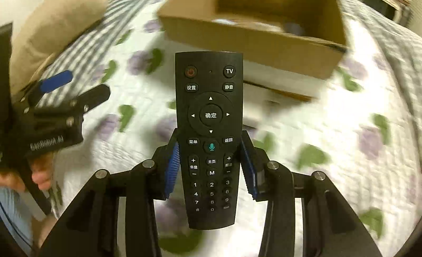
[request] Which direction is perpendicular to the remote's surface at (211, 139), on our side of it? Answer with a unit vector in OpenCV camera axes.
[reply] (0.05, 0.20, -0.98)
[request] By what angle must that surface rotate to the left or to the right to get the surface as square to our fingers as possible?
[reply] Turn it 2° left
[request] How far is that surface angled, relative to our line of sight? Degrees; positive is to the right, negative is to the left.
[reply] 3
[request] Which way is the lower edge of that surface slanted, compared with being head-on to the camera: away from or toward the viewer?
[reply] Away
